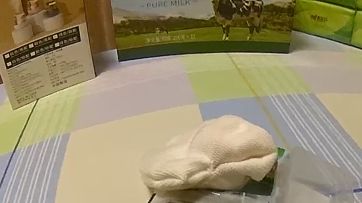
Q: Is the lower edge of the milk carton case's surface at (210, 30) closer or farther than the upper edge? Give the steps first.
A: Normal (right, down, forward): (-0.02, 0.44, -0.90)
Result: Farther
